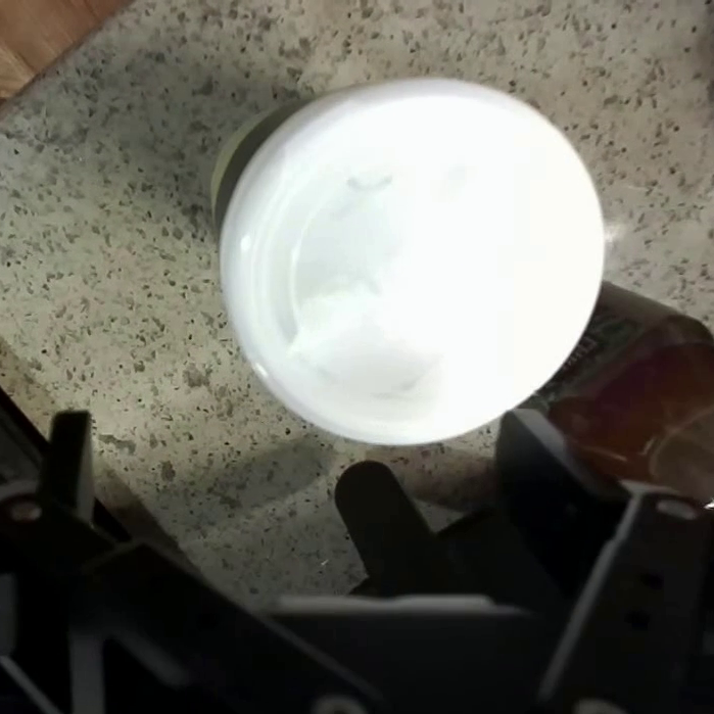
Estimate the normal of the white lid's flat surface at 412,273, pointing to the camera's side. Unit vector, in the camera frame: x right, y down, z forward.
(0.21, 0.34, -0.92)

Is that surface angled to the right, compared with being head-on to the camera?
Yes.

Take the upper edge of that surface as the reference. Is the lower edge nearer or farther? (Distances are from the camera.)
Farther.

